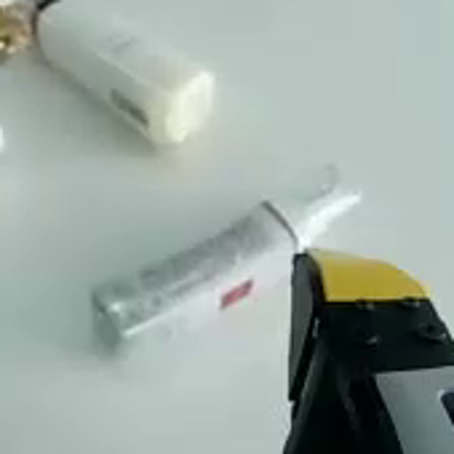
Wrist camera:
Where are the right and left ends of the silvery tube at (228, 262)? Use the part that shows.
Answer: (351, 180) and (97, 330)
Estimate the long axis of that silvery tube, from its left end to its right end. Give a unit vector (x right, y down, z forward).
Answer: (0.80, -0.43, 0.41)
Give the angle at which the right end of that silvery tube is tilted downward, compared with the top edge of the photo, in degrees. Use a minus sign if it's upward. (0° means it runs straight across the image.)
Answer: -30
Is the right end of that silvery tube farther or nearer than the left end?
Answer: Farther
